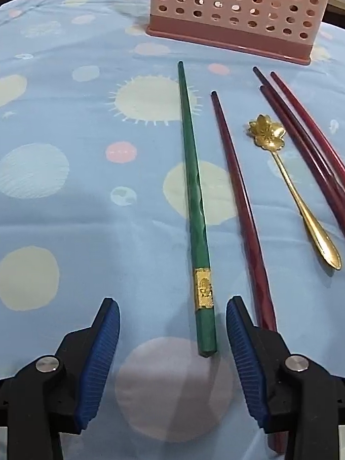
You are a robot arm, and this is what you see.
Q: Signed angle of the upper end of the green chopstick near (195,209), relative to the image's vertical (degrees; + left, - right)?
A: 6
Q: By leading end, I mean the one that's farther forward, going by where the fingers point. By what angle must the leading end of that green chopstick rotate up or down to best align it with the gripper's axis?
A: Turn it down by 41 degrees.
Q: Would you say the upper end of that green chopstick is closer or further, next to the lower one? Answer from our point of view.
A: Further.
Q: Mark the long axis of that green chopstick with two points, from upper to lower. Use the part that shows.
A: (179,62) and (208,357)
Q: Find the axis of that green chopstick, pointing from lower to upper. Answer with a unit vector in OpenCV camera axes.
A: [-0.03, -0.84, 0.54]
